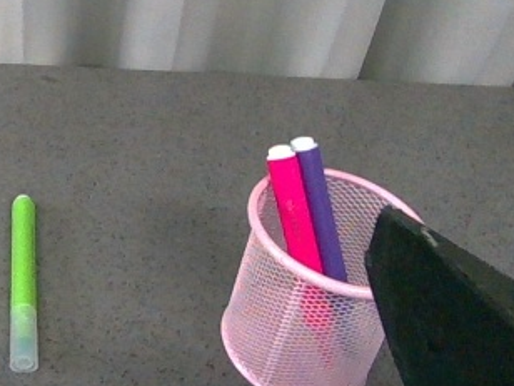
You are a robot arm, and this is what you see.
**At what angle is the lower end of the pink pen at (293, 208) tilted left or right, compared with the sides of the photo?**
right by 14°

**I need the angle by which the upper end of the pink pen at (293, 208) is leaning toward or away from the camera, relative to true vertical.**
away from the camera by 15°

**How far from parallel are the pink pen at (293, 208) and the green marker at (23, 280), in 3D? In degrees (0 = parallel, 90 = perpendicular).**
62°

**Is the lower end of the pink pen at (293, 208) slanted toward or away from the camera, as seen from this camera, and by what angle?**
away from the camera by 19°

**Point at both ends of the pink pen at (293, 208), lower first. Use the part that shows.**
(309, 274) and (278, 145)

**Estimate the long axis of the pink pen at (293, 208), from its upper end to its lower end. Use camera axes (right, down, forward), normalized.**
x=0.21, y=0.93, z=0.30

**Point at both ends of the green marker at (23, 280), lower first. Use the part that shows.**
(23, 371) and (23, 194)

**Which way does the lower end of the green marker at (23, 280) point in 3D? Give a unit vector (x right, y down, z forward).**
x=0.26, y=0.67, z=-0.70

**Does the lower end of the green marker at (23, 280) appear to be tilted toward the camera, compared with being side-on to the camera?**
yes

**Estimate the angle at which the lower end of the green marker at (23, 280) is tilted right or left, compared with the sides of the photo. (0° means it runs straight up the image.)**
0°

